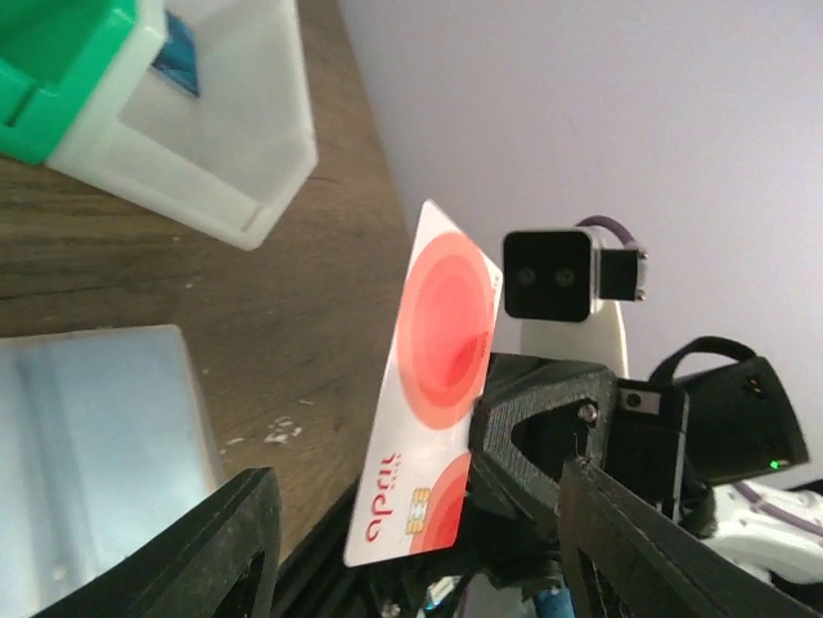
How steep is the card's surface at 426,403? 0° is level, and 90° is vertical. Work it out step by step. Normal (right, down, forward): [0.81, 0.07, -0.58]
Up: [0.91, -0.25, -0.34]
Result: 24°
